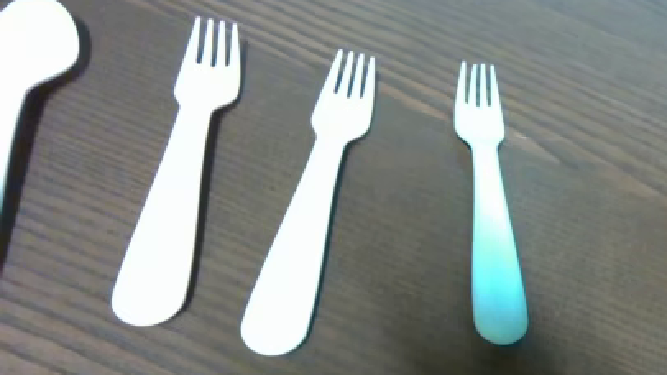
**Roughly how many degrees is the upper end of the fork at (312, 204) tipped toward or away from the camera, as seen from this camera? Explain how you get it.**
Ends: upper (360, 52); lower (266, 355)
Axis, lower to upper (right, down, forward): [0.22, -0.74, 0.63]
Result: 40° away

